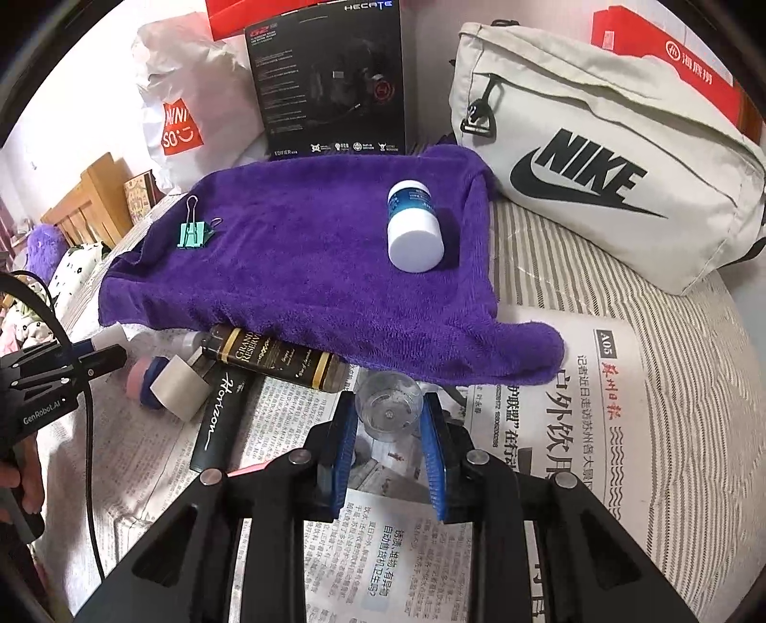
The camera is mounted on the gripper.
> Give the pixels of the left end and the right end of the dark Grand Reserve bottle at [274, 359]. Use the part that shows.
[203, 336] and [346, 379]
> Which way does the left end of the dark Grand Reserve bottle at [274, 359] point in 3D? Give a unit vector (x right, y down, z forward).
x=-0.97, y=-0.24, z=0.02
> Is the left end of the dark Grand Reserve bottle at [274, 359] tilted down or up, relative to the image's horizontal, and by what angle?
17 degrees up
